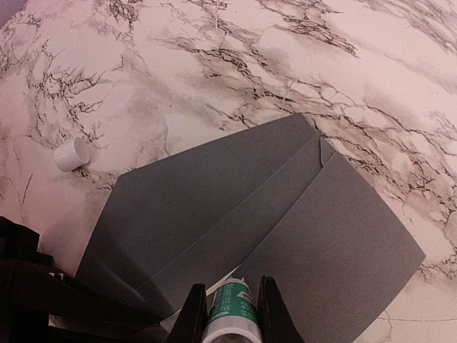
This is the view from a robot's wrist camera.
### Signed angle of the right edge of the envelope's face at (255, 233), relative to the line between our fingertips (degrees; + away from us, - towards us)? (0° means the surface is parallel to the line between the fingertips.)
-7

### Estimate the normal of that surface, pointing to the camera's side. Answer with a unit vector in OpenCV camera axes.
x=-0.10, y=-0.29, z=-0.95

